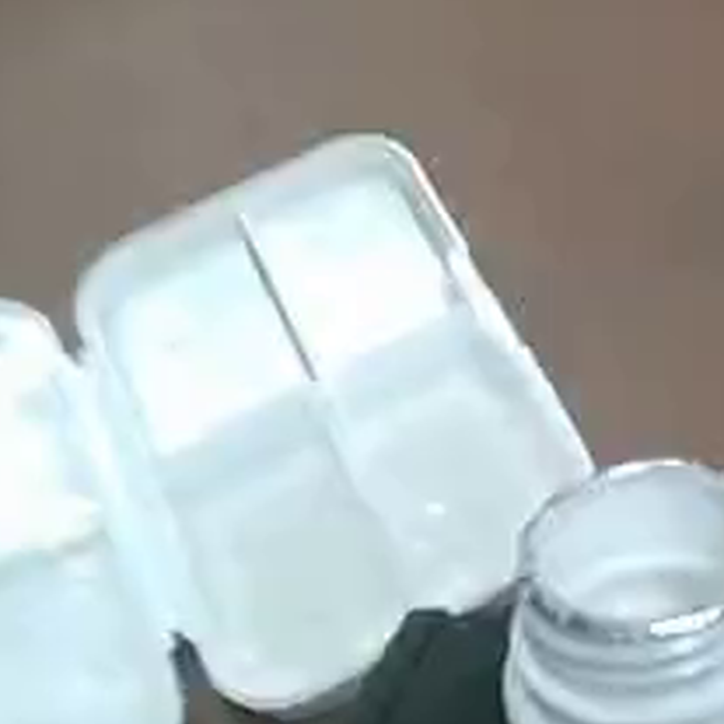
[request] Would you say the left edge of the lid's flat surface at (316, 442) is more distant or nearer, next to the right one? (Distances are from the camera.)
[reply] more distant
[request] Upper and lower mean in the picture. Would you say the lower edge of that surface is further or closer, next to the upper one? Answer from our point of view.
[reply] closer
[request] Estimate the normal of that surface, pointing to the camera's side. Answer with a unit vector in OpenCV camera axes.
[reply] [-0.30, -0.51, -0.80]
